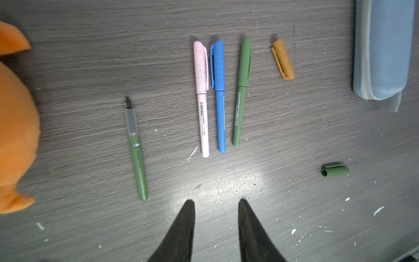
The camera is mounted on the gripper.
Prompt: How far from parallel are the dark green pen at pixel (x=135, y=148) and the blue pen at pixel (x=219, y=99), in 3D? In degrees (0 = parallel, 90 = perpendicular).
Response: 2°.

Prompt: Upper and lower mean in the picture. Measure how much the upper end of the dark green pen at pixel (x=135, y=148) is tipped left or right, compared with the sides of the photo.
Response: 9° left.

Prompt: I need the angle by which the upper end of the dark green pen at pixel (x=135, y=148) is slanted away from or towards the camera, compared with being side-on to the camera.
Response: 13° towards the camera.

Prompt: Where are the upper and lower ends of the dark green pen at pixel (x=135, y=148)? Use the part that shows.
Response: (x=127, y=96) and (x=144, y=201)

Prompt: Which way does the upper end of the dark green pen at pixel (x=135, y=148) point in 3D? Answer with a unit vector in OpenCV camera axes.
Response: x=-0.09, y=-0.98, z=-0.18

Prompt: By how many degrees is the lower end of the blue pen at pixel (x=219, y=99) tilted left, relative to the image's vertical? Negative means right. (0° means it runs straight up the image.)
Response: -3

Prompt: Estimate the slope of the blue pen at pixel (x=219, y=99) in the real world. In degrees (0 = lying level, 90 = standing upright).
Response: 1°.

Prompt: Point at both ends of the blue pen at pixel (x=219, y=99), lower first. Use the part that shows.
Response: (x=222, y=153) and (x=216, y=40)

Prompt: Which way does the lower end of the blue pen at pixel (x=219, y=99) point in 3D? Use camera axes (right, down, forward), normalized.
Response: x=0.07, y=0.98, z=0.20

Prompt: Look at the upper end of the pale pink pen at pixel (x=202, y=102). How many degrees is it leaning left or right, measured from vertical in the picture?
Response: 2° left.

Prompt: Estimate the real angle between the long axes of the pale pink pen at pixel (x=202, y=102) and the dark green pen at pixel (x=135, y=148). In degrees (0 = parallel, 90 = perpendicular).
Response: 4°.

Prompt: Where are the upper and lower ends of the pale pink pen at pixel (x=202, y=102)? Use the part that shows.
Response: (x=200, y=41) and (x=204, y=157)

